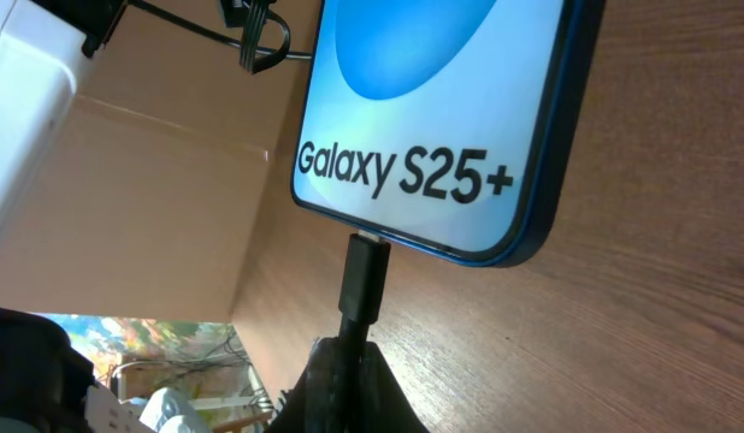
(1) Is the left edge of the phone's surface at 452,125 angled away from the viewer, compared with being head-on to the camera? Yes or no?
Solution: Yes.
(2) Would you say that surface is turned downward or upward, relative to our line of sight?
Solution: Up.
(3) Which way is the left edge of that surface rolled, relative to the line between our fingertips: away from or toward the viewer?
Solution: Away.
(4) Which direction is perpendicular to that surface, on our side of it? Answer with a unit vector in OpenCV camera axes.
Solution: x=-0.74, y=-0.13, z=-0.66
